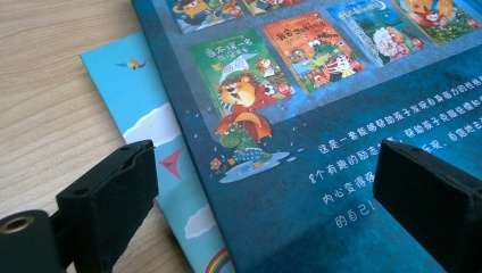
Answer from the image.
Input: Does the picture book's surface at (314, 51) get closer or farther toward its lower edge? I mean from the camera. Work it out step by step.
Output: Normal (right, down, forward): (0.05, -0.44, -0.90)
Result: closer
